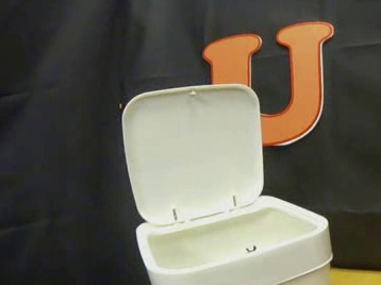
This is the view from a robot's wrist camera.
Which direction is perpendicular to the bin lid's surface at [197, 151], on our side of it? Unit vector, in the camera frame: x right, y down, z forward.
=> (0.31, 0.09, -0.95)
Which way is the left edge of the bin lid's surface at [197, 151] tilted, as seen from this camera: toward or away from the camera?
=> Toward
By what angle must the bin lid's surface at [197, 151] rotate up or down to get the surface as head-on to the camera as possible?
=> Turn it 7° up
